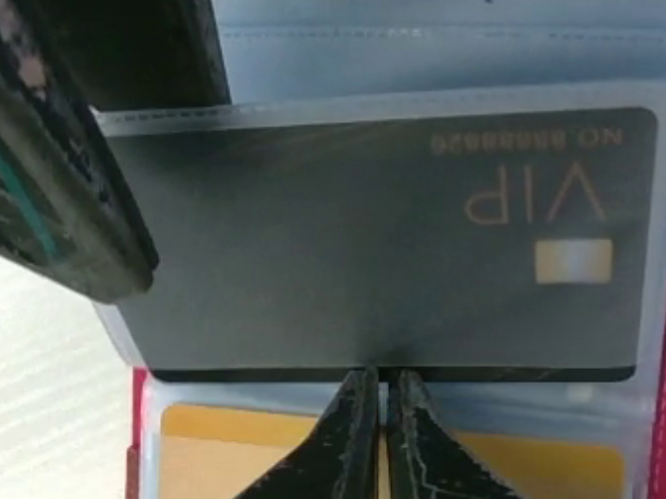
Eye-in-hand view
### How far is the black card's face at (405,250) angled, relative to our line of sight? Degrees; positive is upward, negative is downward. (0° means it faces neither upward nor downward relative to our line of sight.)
-39

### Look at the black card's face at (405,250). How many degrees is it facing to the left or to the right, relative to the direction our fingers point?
left by 7 deg

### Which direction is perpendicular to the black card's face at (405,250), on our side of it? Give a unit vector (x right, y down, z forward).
(-0.17, 0.63, -0.76)

